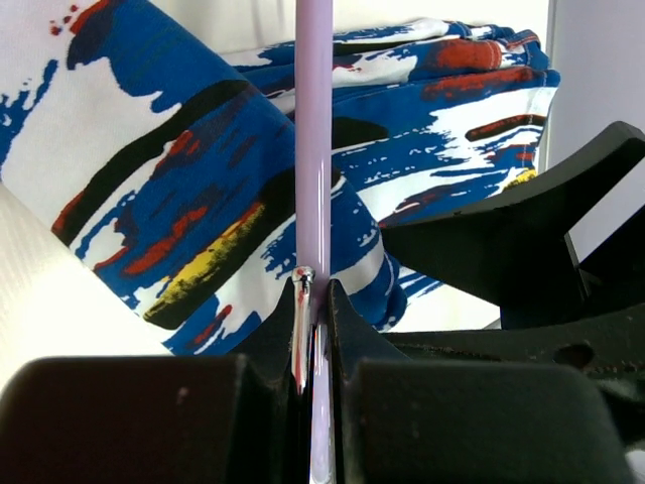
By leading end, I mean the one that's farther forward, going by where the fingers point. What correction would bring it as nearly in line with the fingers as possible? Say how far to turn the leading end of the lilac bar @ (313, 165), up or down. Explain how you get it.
Ends: upper (312, 0); lower (315, 310)
Axis, lower to upper (right, down, forward): [0.00, -0.99, -0.14]
Fingers: [-0.01, -0.77, 0.64]
Result: Turn it down by 48 deg
